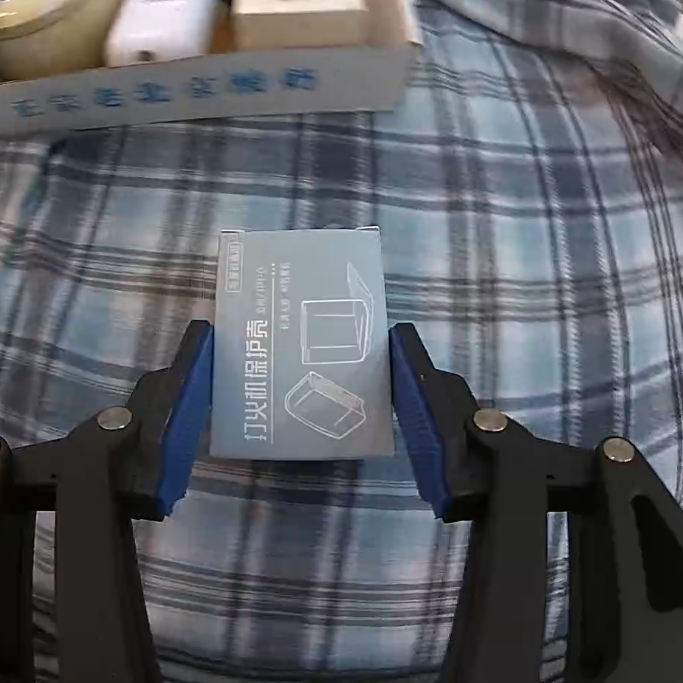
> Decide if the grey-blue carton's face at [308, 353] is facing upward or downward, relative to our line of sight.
up
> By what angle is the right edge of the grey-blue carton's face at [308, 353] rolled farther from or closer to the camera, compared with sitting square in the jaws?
closer by 3 degrees
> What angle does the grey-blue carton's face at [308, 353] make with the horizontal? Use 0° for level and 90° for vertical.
4 degrees
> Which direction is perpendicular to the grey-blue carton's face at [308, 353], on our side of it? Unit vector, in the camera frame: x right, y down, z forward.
x=0.04, y=-0.17, z=-0.98
